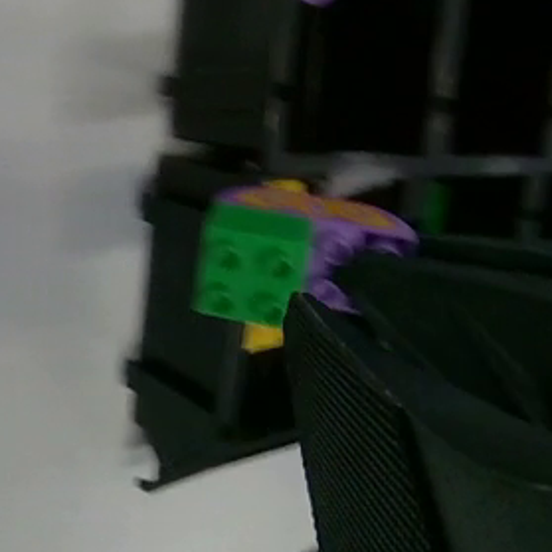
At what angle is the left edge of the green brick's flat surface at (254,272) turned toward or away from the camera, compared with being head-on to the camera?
6 degrees away from the camera
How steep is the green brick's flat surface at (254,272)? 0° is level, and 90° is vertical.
50 degrees
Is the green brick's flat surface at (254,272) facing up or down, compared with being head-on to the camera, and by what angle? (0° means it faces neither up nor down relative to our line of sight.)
20 degrees down
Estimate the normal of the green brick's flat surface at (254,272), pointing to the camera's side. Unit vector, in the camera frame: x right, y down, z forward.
[-0.08, 0.35, -0.93]
